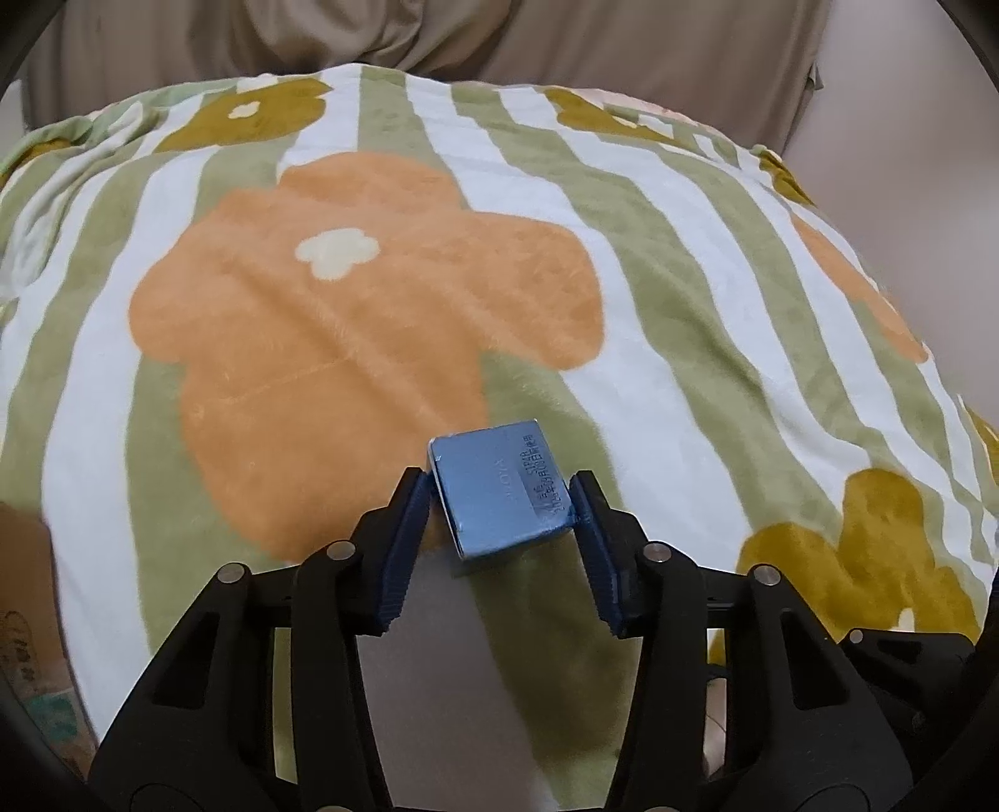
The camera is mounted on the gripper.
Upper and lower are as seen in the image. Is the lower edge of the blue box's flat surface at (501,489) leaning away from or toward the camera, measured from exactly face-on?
toward the camera
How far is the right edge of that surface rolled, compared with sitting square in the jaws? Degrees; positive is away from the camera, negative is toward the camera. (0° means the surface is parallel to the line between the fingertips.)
3
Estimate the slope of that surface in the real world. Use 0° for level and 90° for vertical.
8 degrees
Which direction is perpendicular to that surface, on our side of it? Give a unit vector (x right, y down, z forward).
x=0.07, y=-0.52, z=-0.85
